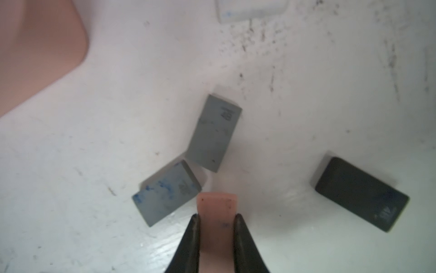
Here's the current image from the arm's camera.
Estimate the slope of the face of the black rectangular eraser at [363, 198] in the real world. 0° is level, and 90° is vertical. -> 2 deg
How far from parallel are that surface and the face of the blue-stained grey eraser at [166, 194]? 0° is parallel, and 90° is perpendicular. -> 3 deg
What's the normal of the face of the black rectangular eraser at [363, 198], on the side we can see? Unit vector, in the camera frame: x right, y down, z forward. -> [-0.12, 0.04, -0.99]
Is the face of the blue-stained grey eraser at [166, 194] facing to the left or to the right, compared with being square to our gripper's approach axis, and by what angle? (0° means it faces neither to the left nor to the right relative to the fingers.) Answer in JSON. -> {"direction": "left", "degrees": 4}
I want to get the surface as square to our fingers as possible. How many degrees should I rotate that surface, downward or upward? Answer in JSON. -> {"turn": "down", "degrees": 23}
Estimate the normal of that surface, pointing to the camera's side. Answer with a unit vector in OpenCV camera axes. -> [-0.06, 0.06, -1.00]
